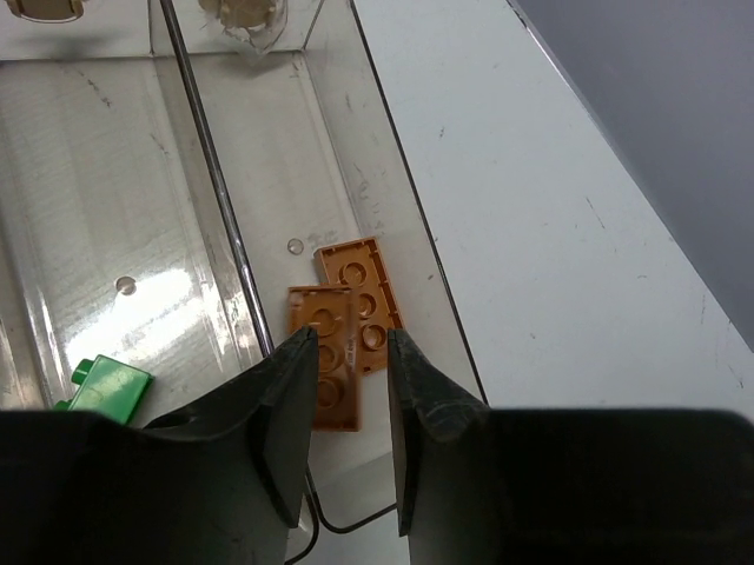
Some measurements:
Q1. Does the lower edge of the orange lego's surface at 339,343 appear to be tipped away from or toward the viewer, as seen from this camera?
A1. toward the viewer

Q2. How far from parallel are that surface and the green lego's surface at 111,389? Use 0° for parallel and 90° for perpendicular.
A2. 22°

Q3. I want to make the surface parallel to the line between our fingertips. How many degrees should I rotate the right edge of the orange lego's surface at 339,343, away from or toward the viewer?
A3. turn it toward the viewer by 3°

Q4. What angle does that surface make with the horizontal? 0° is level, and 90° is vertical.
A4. 22°

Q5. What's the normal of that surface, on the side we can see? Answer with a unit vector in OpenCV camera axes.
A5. (0.07, -0.40, -0.91)

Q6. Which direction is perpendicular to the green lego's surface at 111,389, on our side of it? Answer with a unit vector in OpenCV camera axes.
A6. (0.39, -0.18, -0.90)

